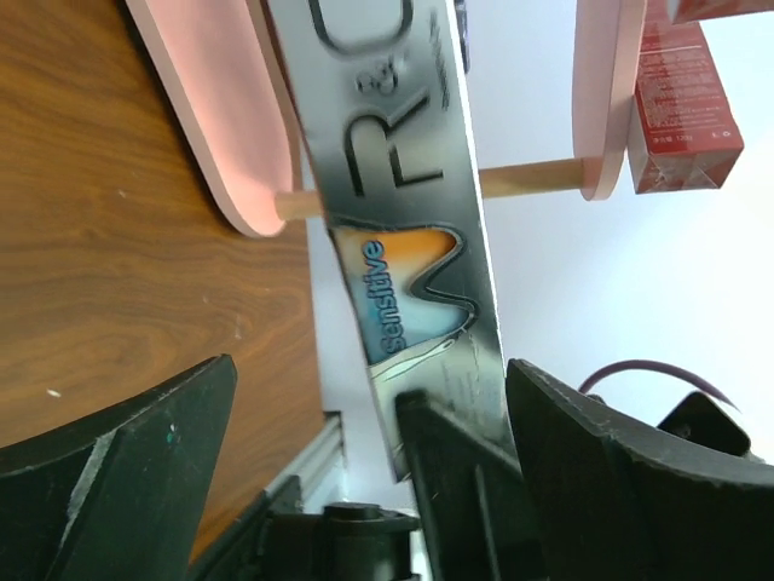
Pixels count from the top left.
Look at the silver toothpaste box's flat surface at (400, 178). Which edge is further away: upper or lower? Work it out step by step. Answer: Normal (right, down, forward): [-0.01, 0.38, -0.92]
Result: lower
